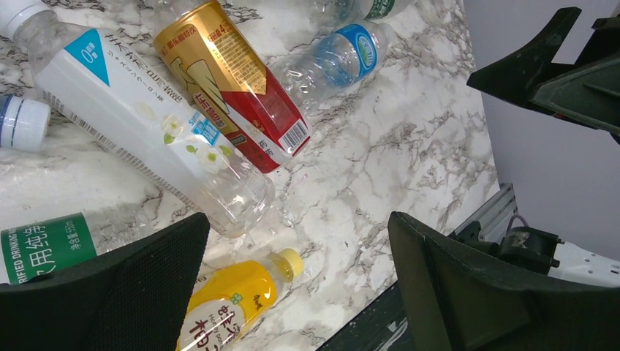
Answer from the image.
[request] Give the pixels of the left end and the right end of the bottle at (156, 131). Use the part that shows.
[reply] (4, 1) and (258, 220)
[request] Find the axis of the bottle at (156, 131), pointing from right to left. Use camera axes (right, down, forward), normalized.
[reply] x=-0.63, y=-0.66, z=-0.41
